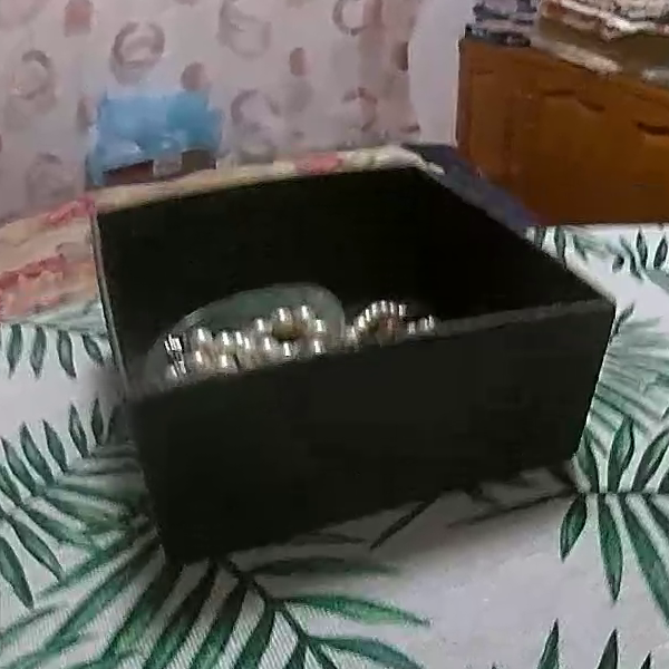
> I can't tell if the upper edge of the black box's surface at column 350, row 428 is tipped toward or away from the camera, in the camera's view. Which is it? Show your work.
Normal (right, down, forward): [0.35, 0.50, -0.80]
Result: Toward.
